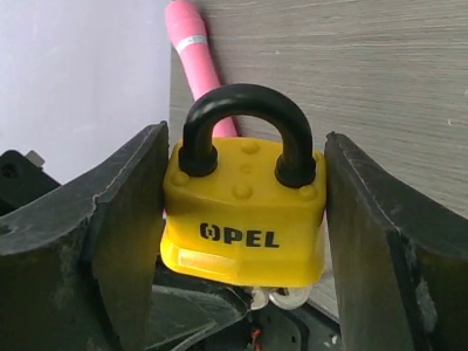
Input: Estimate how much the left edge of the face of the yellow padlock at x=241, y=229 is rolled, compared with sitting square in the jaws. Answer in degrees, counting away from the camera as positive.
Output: 3
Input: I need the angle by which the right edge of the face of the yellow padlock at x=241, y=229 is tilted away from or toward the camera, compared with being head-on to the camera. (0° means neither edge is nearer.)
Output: 5 deg toward the camera.
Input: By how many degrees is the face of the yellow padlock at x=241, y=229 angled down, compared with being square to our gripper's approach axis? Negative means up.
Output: -30
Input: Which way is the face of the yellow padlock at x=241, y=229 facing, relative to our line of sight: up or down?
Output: Down.
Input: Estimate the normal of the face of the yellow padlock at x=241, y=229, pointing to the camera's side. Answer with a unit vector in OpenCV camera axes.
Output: (-0.09, 0.50, -0.86)
